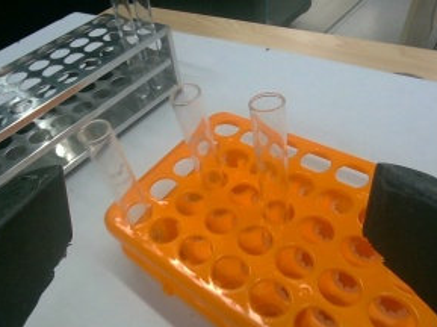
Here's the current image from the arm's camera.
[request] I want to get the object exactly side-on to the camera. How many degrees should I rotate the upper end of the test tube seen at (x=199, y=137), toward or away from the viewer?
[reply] turn it 46° away from the viewer
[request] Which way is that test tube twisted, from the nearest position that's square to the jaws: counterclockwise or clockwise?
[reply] counterclockwise
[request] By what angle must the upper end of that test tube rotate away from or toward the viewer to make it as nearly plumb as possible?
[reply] turn it 5° away from the viewer
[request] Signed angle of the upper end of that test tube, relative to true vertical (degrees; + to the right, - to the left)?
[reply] -6
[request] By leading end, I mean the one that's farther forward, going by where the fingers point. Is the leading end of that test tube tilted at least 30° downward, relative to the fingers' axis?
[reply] yes
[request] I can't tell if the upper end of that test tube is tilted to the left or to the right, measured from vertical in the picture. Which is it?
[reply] to the left
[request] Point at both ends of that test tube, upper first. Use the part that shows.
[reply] (x=182, y=84) and (x=215, y=188)
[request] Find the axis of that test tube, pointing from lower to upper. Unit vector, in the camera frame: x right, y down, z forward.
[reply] [-0.18, -0.62, -0.76]
